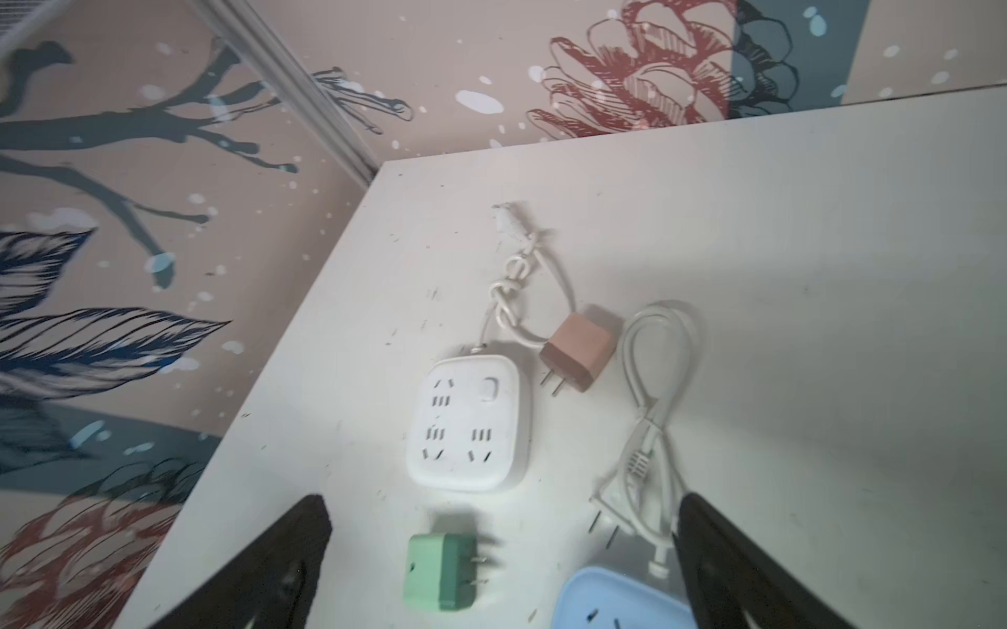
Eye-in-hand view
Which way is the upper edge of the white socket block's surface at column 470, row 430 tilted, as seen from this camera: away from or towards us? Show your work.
Normal (right, down, forward): (-0.41, -0.46, -0.79)
Result: Away.
